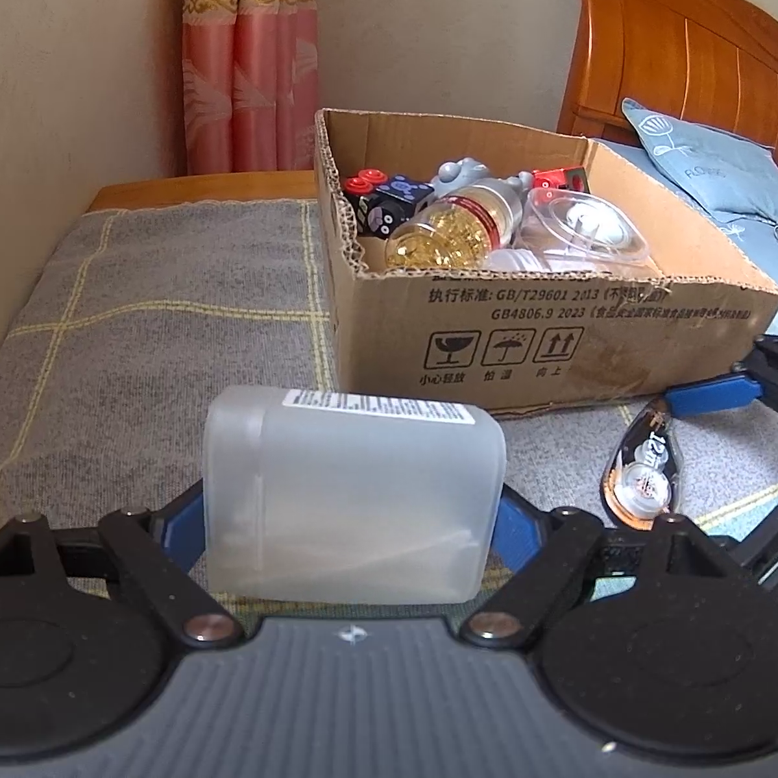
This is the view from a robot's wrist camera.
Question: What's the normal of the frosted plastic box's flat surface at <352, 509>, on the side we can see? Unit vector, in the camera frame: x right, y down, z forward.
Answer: [0.13, 0.09, -0.99]

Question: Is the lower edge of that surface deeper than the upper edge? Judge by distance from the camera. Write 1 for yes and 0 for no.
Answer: 1

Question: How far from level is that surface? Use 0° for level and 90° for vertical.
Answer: 48°

